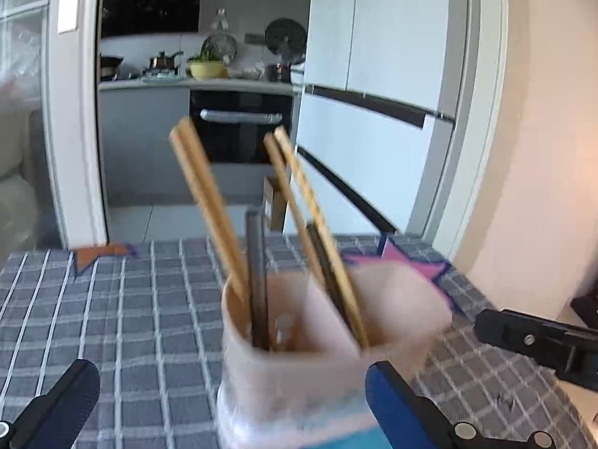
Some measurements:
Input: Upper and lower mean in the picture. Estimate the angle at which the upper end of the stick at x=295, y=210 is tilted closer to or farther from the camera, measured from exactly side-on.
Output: Farther from the camera by 3°
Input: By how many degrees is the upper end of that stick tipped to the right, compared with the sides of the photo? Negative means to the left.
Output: -20
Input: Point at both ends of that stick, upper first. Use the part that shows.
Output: x=266, y=134 and x=321, y=287
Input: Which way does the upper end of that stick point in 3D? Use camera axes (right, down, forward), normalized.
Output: (-0.33, -0.95, 0.00)
